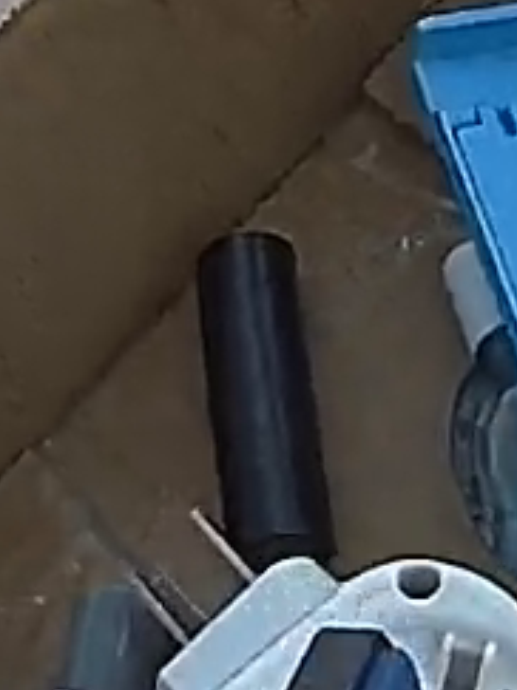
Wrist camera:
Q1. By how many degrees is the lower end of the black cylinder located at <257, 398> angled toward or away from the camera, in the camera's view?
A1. 24° toward.

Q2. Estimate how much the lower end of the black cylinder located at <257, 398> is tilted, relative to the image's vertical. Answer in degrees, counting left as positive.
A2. -6

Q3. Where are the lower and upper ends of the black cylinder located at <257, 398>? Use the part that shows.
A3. <278, 566> and <240, 228>

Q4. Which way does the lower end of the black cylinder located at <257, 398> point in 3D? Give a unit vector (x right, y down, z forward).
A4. [0.09, 0.90, -0.43]

